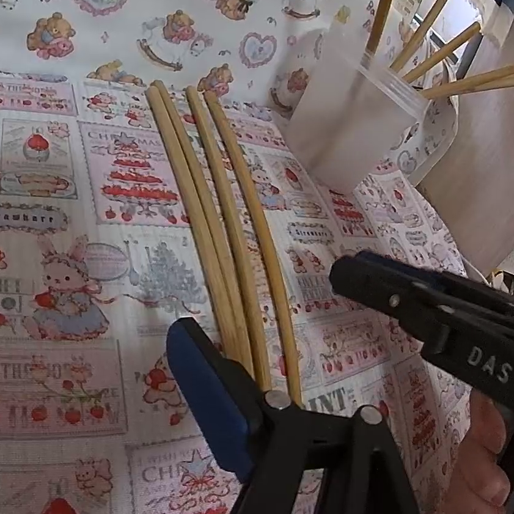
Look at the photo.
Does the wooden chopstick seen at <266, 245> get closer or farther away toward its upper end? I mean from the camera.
Farther away
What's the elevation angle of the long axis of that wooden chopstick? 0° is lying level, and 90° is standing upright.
1°
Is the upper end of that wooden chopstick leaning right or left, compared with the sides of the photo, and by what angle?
16° left
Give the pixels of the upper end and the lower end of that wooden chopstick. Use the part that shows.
<207, 90> and <297, 407>
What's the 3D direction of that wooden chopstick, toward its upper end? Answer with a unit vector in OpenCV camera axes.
(-0.24, -0.84, 0.49)
